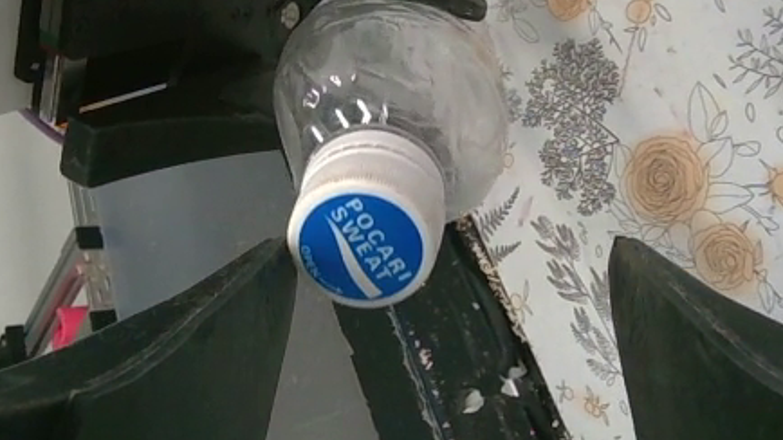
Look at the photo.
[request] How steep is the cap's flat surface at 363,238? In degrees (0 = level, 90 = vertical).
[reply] 48 degrees
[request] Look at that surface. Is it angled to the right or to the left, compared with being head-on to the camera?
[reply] to the left
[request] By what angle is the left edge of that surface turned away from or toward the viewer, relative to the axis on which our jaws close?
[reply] 2 degrees away from the viewer
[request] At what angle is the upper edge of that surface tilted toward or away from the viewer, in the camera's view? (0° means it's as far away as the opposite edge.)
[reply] 28 degrees toward the viewer
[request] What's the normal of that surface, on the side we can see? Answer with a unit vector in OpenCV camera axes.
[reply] [-0.13, 0.43, -0.89]
